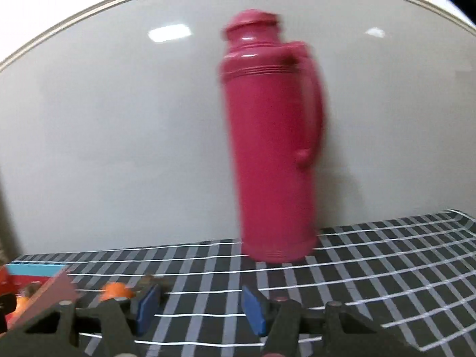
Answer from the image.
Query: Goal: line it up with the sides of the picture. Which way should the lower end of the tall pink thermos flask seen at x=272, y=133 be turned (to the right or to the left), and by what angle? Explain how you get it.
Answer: Ends: lower x=278, y=262; upper x=252, y=9
Result: turn it 6 degrees left
